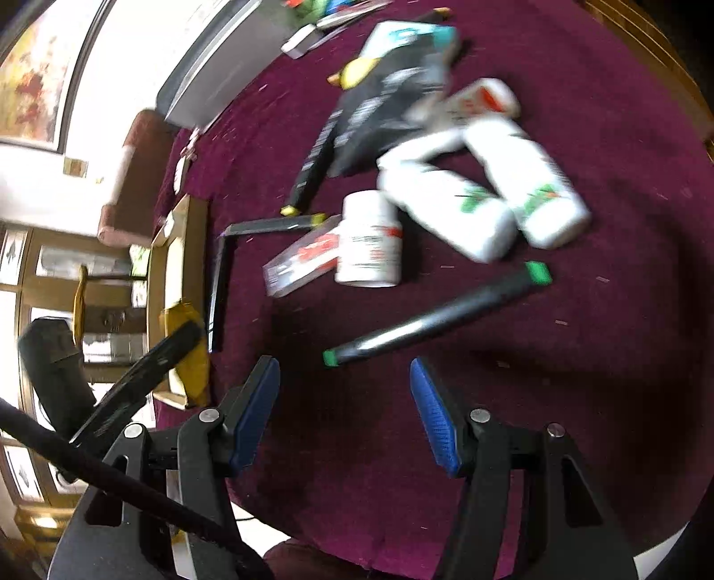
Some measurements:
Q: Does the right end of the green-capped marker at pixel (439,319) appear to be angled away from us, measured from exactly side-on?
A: No.
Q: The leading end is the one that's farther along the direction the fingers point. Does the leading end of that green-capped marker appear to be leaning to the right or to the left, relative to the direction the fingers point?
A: Left.
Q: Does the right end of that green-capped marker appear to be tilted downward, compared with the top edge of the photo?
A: No.
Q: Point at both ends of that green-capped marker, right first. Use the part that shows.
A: (550,269) and (323,362)
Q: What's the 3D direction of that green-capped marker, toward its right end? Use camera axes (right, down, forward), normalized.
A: (0.79, -0.40, -0.47)
